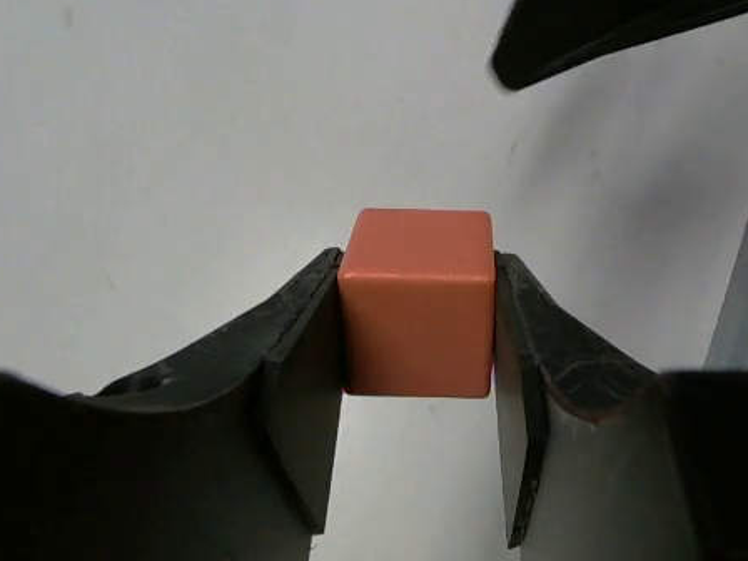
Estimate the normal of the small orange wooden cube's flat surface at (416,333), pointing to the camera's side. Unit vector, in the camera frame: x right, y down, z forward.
(-0.09, 0.47, -0.88)
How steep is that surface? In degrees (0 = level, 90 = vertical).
43 deg
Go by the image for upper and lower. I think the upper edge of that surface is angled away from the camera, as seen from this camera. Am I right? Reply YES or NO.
NO
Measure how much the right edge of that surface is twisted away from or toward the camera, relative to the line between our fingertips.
away from the camera by 1 deg
